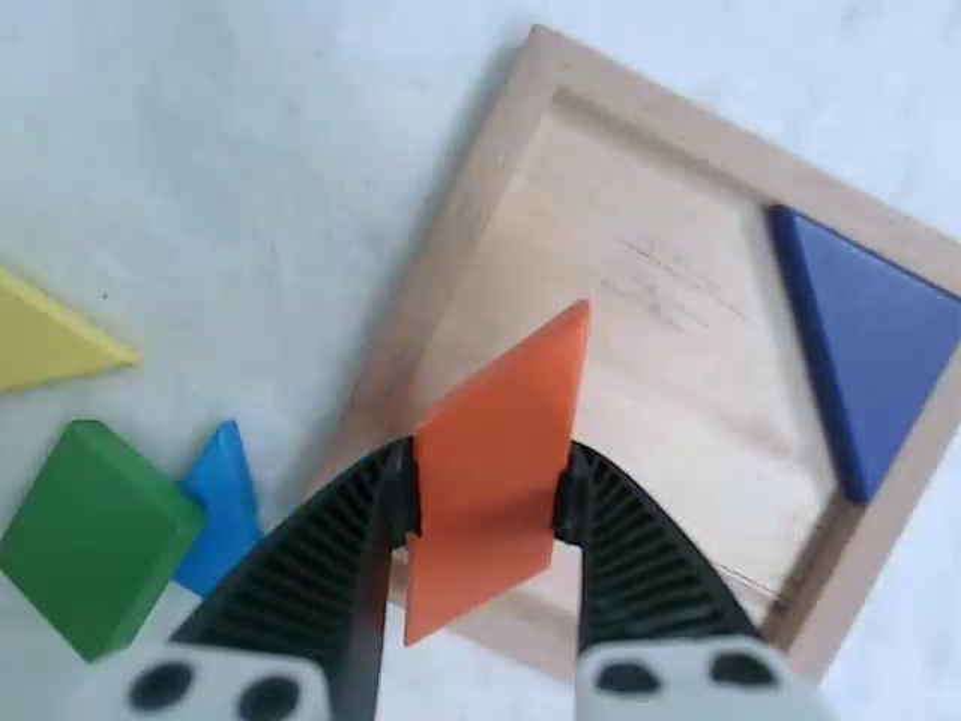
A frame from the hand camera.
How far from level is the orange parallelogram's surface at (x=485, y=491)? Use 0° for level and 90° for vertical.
21 deg

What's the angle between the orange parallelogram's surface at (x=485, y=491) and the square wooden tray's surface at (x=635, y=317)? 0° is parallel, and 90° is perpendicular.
22 deg

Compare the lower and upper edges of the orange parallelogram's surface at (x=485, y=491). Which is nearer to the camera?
the upper edge

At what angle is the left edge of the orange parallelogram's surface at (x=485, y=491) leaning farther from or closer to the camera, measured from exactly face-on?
3 deg closer to the camera

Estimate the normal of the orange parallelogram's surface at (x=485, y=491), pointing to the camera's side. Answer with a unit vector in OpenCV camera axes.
[0.03, 0.44, -0.90]

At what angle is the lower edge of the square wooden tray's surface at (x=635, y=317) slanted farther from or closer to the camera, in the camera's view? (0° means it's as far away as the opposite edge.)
1 deg farther from the camera

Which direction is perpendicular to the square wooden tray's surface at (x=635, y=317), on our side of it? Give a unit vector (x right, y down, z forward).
[0.05, 0.08, -1.00]

